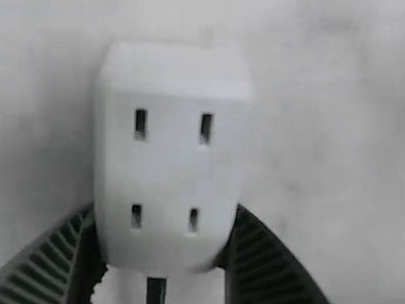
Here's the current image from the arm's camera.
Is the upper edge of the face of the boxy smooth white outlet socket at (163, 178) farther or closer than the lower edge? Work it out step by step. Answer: Normal (right, down, forward): x=0.10, y=0.49, z=-0.87
Result: closer
